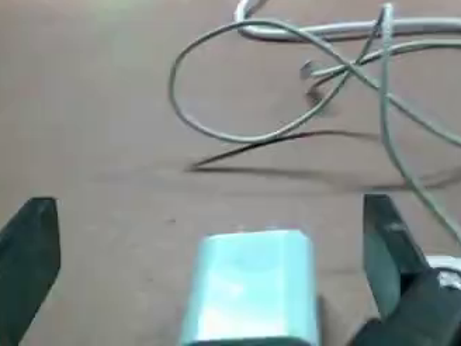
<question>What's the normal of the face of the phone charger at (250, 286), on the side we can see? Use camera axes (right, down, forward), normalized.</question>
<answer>x=-0.16, y=-0.77, z=-0.62</answer>
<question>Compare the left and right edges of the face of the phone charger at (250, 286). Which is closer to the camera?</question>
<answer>The right edge</answer>
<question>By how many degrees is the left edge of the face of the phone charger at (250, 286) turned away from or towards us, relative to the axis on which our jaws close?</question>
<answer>Away from us by 8°</answer>
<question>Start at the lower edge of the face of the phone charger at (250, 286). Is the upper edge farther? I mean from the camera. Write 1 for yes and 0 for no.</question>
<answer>1</answer>
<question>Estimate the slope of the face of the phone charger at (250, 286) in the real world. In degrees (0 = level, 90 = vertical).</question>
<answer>1°</answer>
